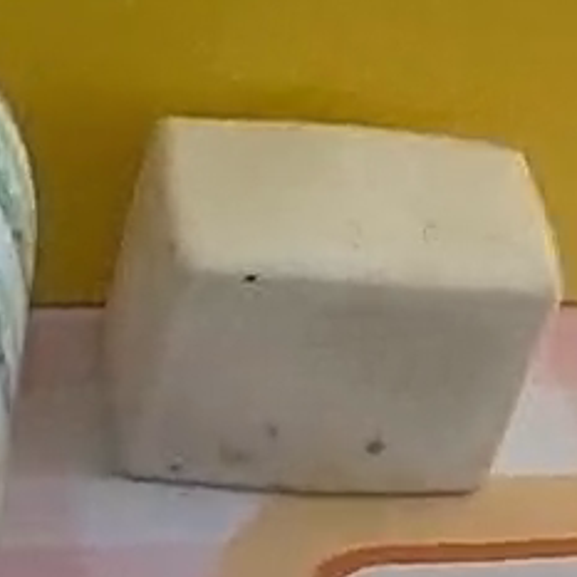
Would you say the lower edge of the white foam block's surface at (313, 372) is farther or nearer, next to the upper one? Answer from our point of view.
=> Farther
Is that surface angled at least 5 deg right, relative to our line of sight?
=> Yes
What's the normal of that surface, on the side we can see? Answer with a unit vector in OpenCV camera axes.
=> x=0.16, y=0.65, z=-0.75
